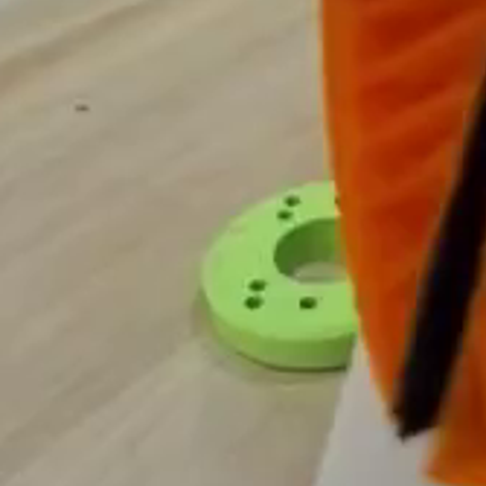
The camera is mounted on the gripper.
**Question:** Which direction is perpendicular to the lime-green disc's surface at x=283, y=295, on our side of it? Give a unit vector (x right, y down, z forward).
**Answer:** [-0.21, -0.75, -0.63]

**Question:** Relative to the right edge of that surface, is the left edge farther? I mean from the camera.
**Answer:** yes

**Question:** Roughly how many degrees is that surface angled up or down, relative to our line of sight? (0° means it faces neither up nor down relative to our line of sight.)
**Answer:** 47° up

